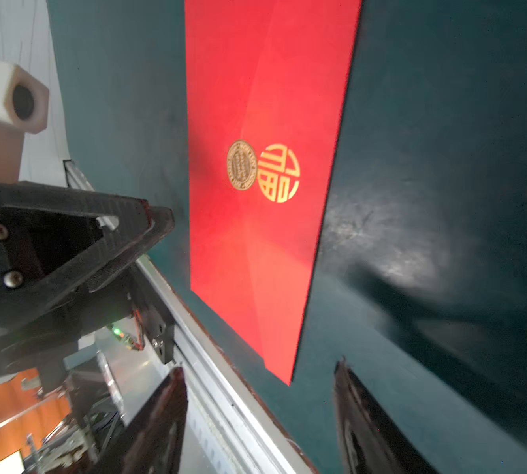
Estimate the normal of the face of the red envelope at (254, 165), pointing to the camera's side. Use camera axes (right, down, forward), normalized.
x=-0.69, y=0.25, z=-0.68
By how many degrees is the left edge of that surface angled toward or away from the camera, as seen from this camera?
46 degrees away
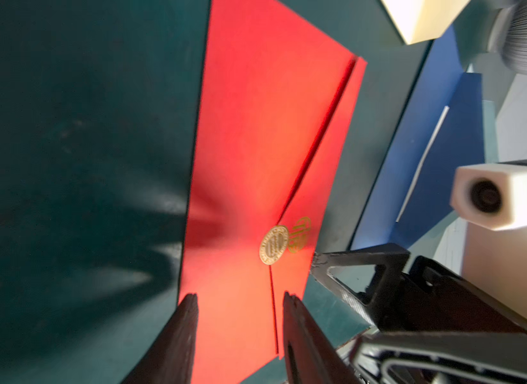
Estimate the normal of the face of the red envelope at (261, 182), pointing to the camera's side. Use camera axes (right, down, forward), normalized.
x=0.65, y=0.32, z=-0.69
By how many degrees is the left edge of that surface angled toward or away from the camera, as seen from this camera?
42 degrees toward
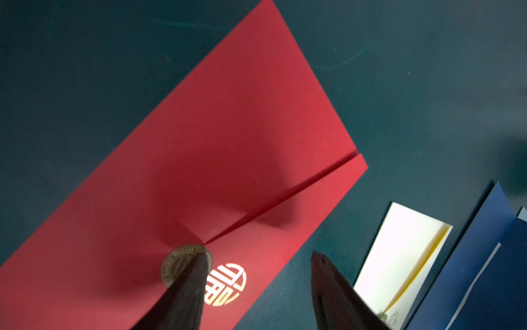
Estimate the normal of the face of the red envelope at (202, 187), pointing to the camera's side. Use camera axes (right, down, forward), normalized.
x=0.38, y=0.26, z=-0.89
